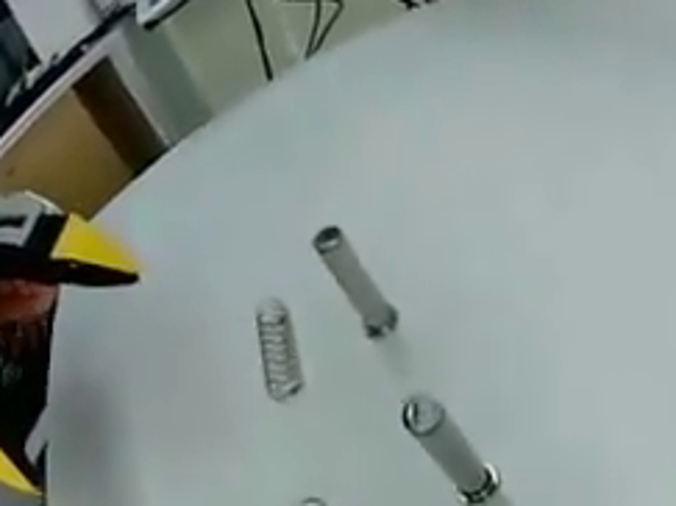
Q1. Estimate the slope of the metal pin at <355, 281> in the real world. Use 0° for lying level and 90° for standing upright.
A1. 87 degrees

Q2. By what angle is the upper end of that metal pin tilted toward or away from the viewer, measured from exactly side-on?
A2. Toward the viewer by 40 degrees

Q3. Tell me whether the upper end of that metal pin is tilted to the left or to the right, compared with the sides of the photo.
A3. To the left

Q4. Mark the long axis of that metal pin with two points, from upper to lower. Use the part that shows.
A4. <322, 230> and <389, 333>

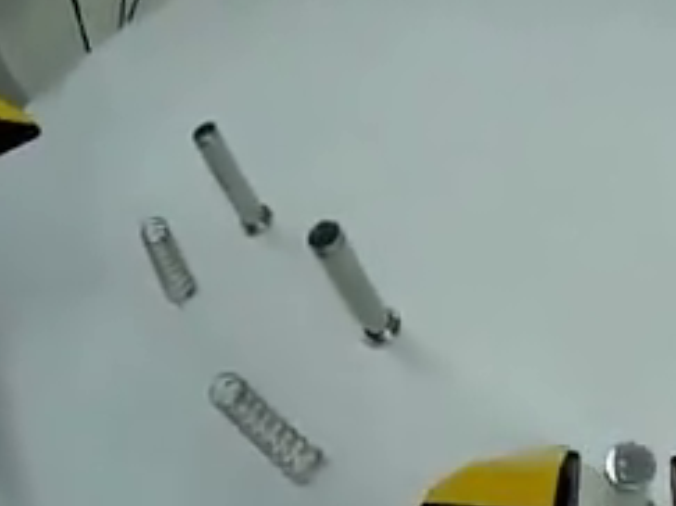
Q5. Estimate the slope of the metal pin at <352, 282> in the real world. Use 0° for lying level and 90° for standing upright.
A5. 86 degrees

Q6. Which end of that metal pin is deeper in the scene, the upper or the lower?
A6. The lower end

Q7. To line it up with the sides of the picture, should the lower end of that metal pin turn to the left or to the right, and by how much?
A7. Turn it to the left by 32 degrees

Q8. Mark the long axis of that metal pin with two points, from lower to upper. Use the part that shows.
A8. <389, 340> and <317, 224>

